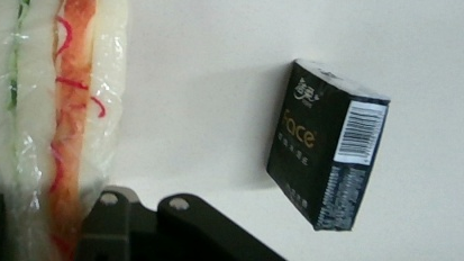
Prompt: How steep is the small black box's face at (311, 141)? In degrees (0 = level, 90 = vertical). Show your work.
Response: Normal (right, down, forward): x=-0.86, y=-0.04, z=-0.51
Up: x=0.37, y=0.42, z=-0.83
Result: 85 deg

